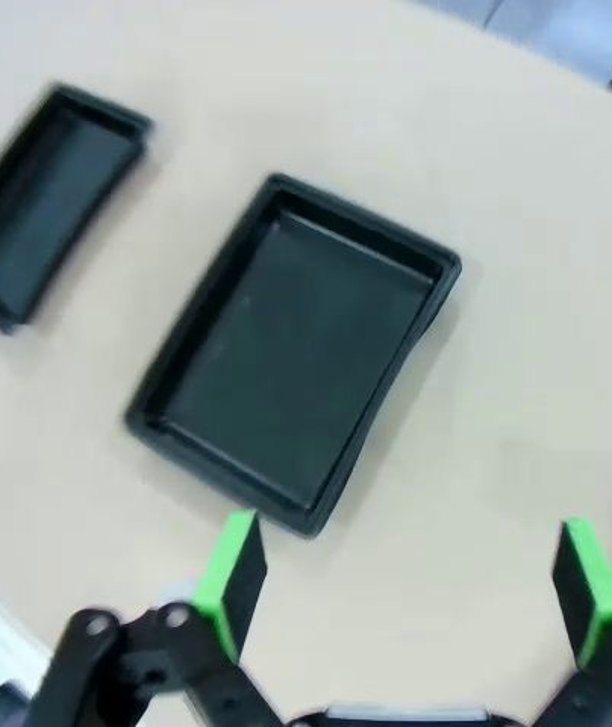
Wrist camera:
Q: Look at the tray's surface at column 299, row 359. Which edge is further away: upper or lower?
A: the upper edge
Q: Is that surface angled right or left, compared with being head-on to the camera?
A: left
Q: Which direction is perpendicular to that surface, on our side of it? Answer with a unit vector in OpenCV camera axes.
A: x=-0.17, y=-0.18, z=-0.97
